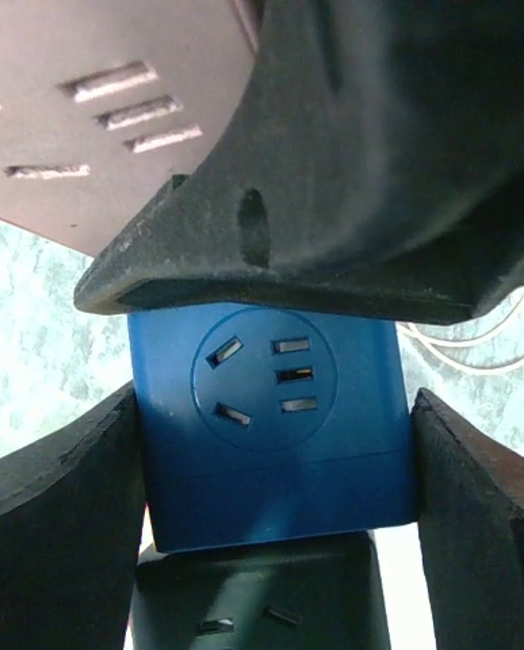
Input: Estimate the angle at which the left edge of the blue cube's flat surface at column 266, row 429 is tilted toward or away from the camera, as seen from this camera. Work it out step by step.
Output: Normal (right, down, forward): x=-0.10, y=-0.06, z=-0.99
Result: 5 deg away from the camera
